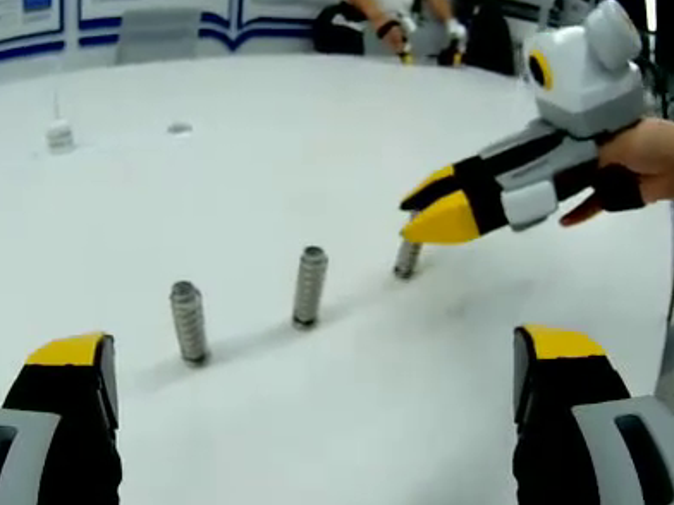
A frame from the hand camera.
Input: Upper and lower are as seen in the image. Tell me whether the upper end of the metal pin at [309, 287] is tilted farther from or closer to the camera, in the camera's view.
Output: Closer to the camera
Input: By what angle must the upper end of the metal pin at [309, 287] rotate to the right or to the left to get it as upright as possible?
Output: Turn it 2° to the left
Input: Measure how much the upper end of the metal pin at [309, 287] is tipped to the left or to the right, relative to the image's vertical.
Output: 10° to the right
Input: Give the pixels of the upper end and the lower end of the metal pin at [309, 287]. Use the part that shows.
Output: [316, 246] and [302, 328]
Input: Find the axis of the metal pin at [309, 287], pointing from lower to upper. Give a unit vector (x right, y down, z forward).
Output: [0.16, -0.77, -0.62]
